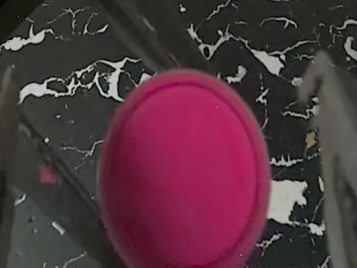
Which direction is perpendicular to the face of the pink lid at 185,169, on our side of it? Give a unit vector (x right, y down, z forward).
[-0.03, -0.10, -0.99]
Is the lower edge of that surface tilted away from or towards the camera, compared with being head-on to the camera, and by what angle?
towards the camera by 3°
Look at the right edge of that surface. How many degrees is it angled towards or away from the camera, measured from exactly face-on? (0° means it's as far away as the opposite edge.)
towards the camera by 1°
